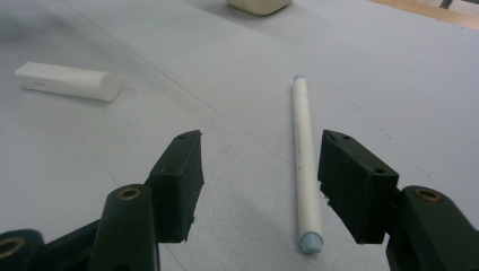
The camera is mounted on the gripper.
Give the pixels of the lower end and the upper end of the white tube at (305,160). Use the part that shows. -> (312,253) and (299,75)
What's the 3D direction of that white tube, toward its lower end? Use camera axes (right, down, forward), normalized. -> x=-0.11, y=0.75, z=-0.65
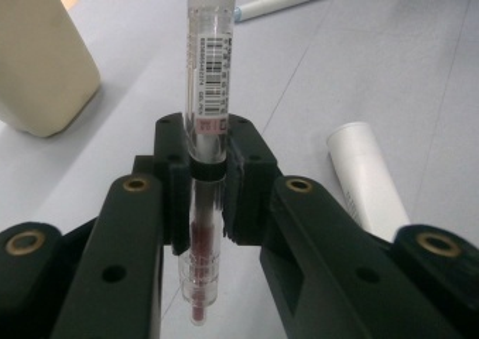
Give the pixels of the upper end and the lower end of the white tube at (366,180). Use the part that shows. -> (344,125) and (389,240)
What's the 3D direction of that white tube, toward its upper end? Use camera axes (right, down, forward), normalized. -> x=-0.13, y=-0.85, z=0.51
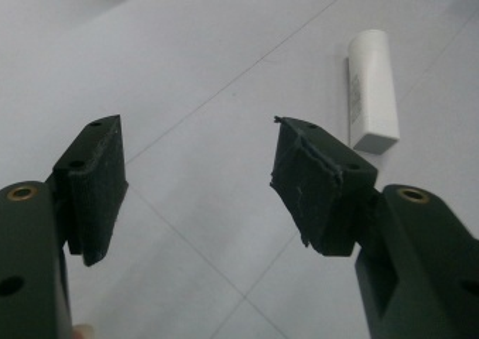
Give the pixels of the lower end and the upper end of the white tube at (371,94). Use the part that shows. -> (376,155) and (367,30)
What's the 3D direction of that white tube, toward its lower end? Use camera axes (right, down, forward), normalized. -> x=-0.14, y=0.86, z=-0.48
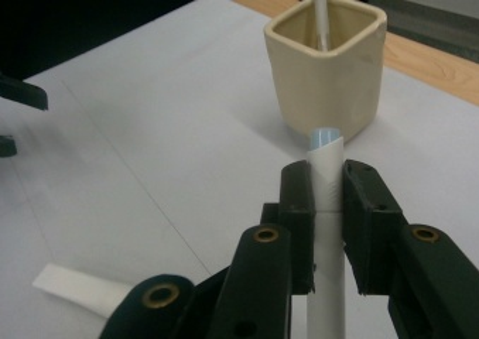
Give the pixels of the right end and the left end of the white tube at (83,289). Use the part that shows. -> (123,304) and (40,273)
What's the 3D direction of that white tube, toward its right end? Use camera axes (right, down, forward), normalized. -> x=0.87, y=0.16, z=-0.46
